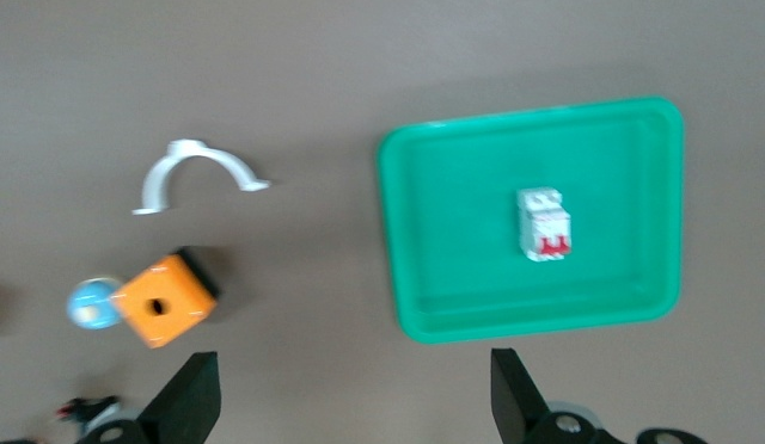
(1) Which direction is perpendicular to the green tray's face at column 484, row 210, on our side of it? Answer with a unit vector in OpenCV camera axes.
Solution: (-0.03, 0.29, -0.96)
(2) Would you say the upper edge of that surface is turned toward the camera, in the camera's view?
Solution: yes
